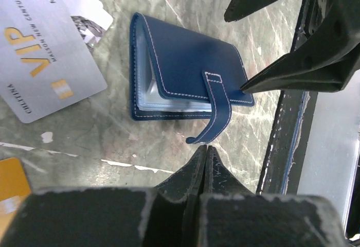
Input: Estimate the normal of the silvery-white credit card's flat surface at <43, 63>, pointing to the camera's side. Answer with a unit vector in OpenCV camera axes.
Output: x=0.56, y=0.11, z=-0.82
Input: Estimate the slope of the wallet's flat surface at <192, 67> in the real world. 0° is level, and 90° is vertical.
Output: 28°
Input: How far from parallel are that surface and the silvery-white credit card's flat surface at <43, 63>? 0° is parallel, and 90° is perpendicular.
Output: 29°
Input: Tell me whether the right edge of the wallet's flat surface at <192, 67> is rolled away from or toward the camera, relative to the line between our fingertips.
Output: Away from the camera
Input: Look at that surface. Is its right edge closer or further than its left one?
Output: Further
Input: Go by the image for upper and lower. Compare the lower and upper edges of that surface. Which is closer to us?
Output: The lower edge
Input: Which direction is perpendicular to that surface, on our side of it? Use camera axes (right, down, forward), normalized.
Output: x=0.52, y=-0.39, z=-0.76
